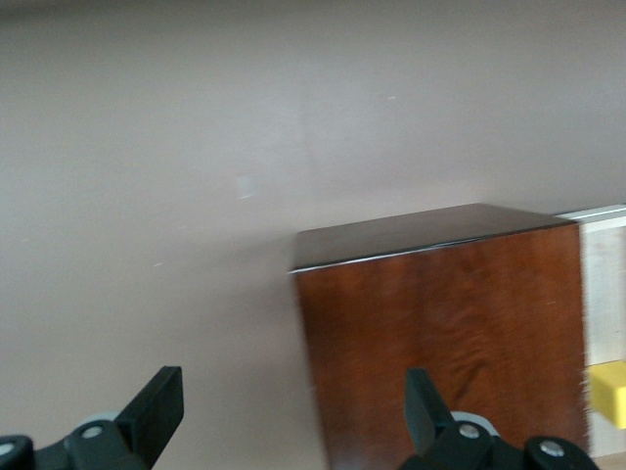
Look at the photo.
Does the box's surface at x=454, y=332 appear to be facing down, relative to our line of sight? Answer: yes
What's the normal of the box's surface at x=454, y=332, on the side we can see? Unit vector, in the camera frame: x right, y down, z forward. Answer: [0.03, 0.15, -0.99]
